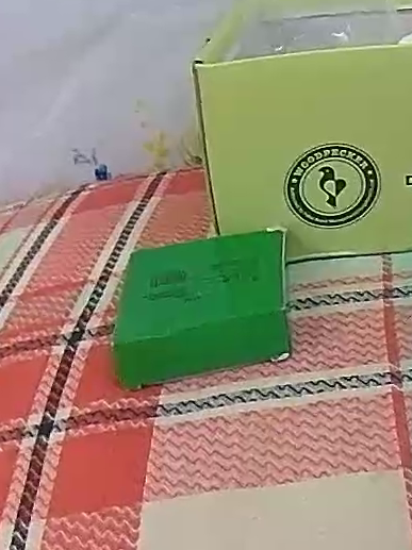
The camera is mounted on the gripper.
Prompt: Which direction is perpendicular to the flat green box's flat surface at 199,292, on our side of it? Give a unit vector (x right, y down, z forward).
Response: [-0.19, -0.84, -0.50]

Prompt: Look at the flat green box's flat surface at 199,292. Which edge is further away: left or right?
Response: The left edge.

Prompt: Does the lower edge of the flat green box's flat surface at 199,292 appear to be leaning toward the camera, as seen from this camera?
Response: Yes.

